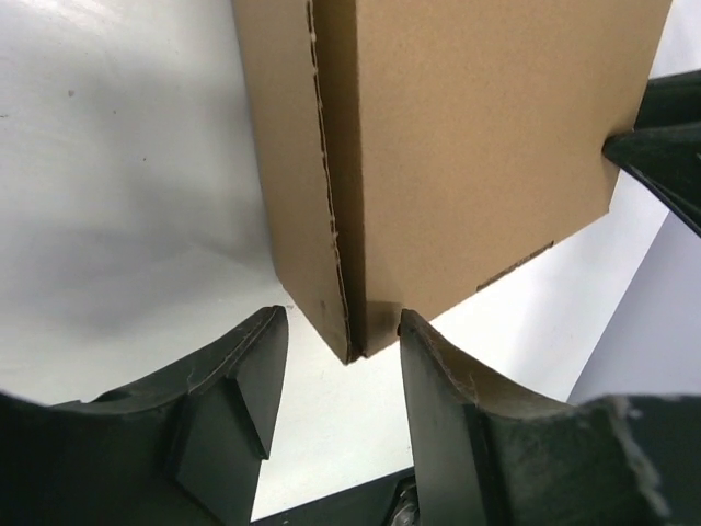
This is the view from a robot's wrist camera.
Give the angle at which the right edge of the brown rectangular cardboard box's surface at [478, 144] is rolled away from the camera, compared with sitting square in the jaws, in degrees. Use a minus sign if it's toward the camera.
40

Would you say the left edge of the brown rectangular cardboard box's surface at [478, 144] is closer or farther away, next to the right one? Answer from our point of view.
closer

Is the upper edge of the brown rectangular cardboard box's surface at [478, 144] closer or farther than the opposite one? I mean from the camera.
closer

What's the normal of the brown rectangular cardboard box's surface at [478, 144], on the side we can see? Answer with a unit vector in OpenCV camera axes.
(0.62, 0.39, -0.68)

